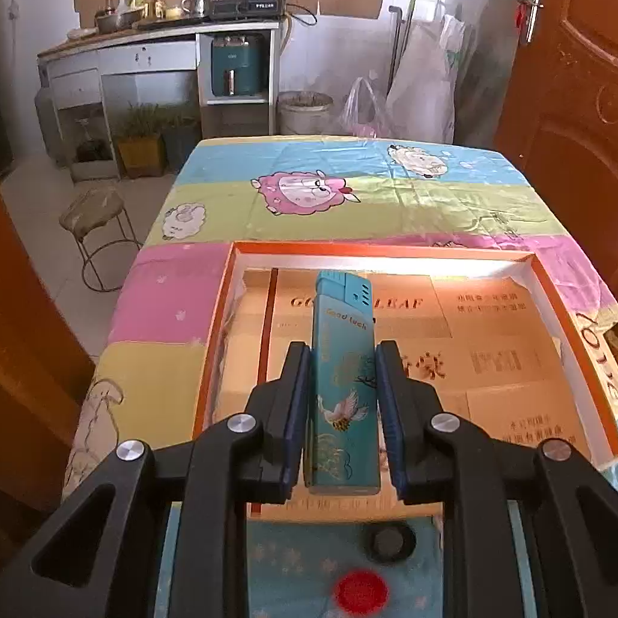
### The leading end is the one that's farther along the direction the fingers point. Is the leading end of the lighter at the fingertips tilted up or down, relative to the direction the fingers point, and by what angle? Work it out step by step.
Ends: upper (343, 271); lower (344, 495)
Axis, lower to upper (right, down, forward): x=0.06, y=-0.83, z=0.55
Fingers: x=0.08, y=-0.40, z=0.91
Result: up by 33 degrees

